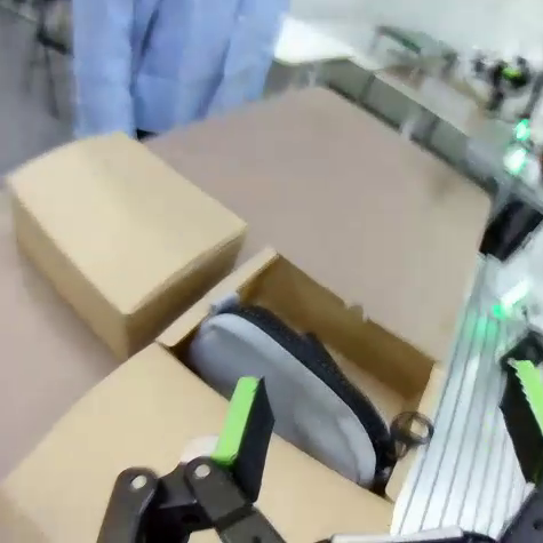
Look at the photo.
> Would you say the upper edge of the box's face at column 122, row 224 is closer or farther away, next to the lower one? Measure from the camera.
Farther away.
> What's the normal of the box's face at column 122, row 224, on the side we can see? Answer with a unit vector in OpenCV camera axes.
[0.28, -0.64, -0.71]
